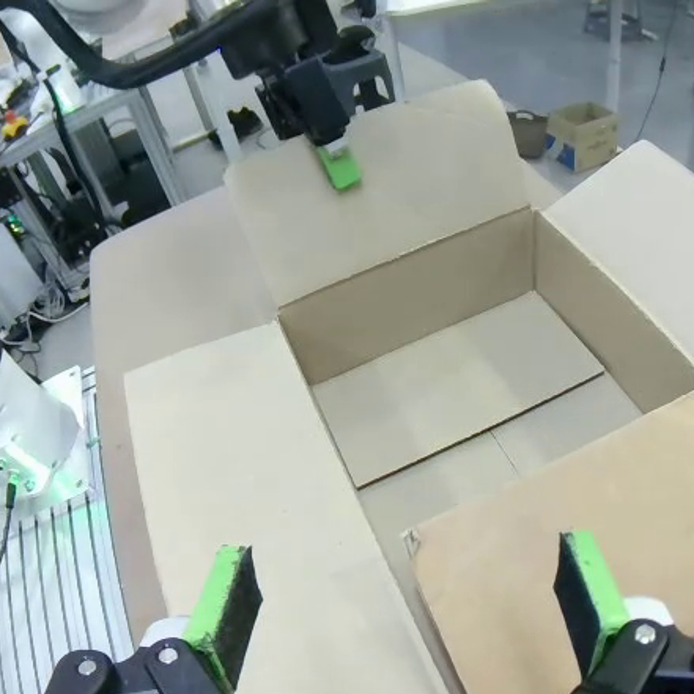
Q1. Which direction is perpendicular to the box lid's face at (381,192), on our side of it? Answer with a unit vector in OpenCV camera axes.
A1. (0.22, 0.26, -0.94)

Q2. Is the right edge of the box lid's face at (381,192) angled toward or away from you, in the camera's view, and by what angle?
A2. away by 16°

